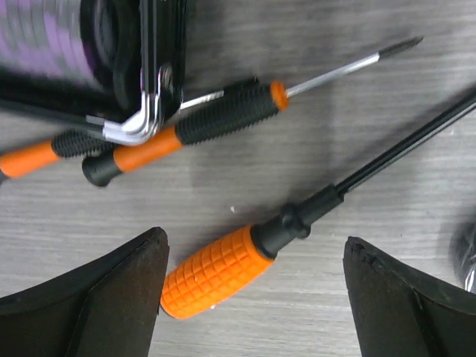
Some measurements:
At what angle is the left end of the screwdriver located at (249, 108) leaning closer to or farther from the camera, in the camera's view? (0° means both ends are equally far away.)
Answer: 14° farther from the camera
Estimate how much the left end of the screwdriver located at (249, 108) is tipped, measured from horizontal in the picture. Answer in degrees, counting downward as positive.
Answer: 22
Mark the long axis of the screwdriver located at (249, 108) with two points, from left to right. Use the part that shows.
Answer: (85, 175) and (422, 38)
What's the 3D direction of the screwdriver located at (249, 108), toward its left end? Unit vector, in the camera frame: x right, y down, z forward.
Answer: (-0.90, 0.33, 0.28)
